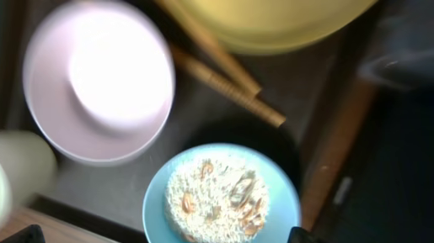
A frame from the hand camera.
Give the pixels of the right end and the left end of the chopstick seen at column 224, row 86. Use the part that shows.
column 282, row 123 and column 167, row 50
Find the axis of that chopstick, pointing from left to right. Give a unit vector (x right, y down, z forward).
(0.83, 0.55, 0.06)
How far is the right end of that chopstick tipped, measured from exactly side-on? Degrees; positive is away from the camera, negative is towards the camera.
1
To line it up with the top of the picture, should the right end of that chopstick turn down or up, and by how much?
Turn it up by 32 deg.
